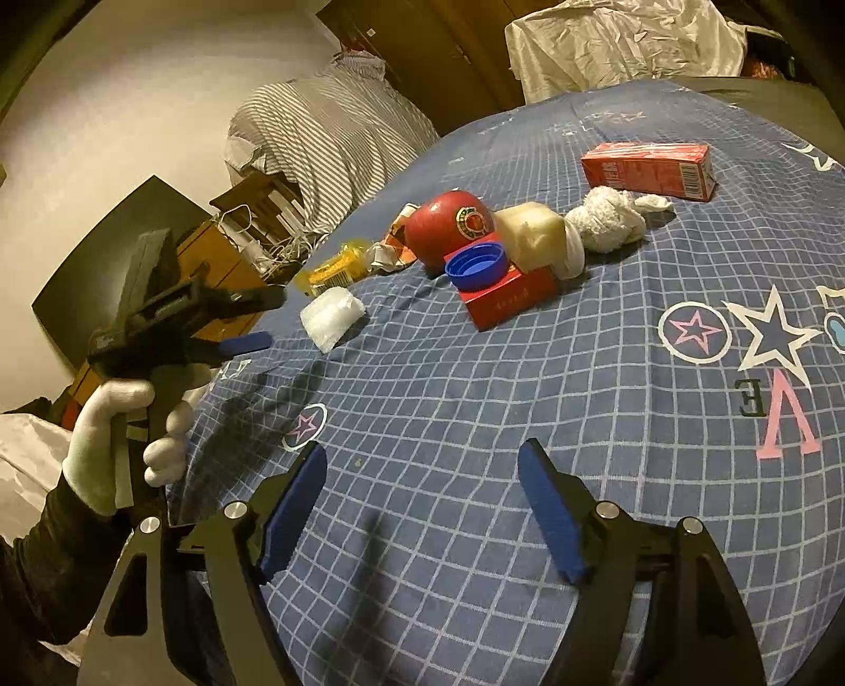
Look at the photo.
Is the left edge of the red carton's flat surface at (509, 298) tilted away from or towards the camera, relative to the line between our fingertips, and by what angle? 0 deg
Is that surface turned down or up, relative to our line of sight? Down
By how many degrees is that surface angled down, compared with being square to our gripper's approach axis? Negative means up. 20
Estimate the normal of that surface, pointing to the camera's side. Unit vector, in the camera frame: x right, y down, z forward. x=0.00, y=0.53, z=-0.85
